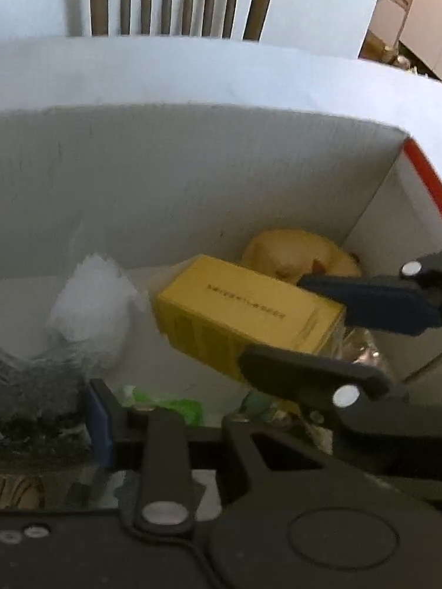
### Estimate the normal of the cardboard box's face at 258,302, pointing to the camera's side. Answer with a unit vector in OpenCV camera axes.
x=-0.15, y=-0.69, z=-0.71

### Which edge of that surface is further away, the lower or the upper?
The upper edge

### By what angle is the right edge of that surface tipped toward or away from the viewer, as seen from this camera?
7° toward the viewer

